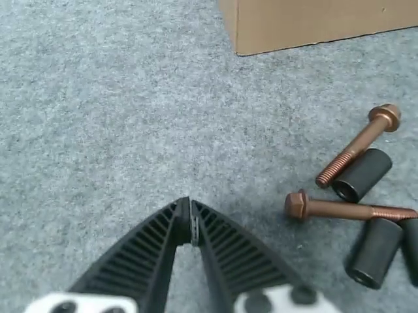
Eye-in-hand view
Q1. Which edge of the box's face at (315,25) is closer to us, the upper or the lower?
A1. Upper

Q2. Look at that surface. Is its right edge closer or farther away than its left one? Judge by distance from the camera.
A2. Farther away

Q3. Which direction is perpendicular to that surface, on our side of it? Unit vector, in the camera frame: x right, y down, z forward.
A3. x=0.20, y=0.88, z=-0.43

